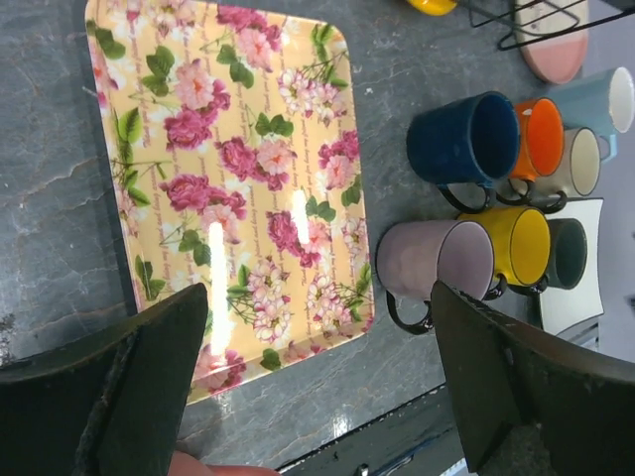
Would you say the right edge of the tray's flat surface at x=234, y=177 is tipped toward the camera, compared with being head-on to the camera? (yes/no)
No.
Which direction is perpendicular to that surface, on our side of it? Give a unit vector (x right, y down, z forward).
x=0.56, y=0.05, z=-0.83
